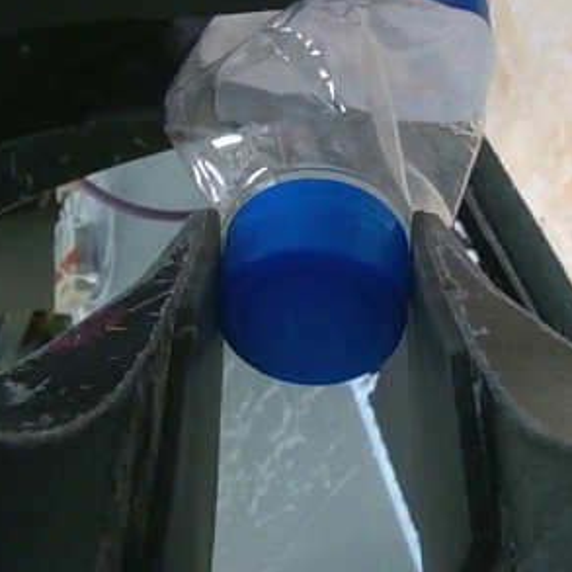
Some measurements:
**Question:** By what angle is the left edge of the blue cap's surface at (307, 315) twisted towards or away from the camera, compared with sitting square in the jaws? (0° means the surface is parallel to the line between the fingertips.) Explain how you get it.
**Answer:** Normal (right, down, forward): x=-0.08, y=0.52, z=-0.85
Line between the fingertips: x=1.00, y=0.01, z=-0.06
Result: 1° away

